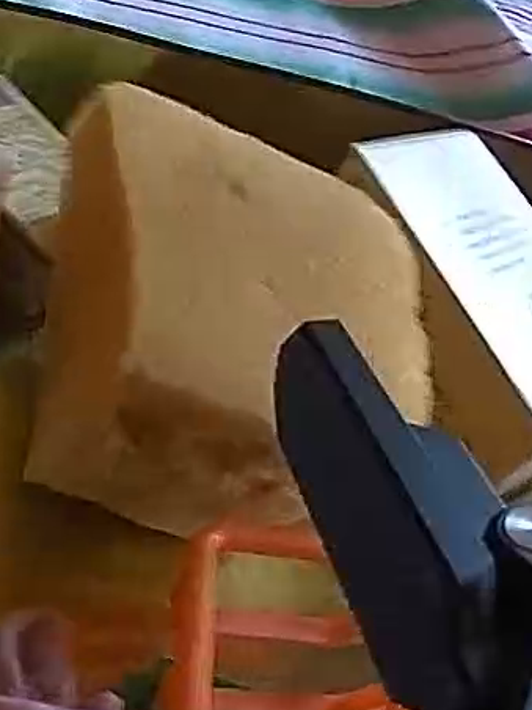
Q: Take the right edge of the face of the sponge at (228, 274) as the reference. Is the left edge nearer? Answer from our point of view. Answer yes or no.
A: yes
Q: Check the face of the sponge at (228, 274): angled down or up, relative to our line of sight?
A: up
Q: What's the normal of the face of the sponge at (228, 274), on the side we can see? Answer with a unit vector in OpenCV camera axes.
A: x=0.50, y=-0.43, z=-0.76
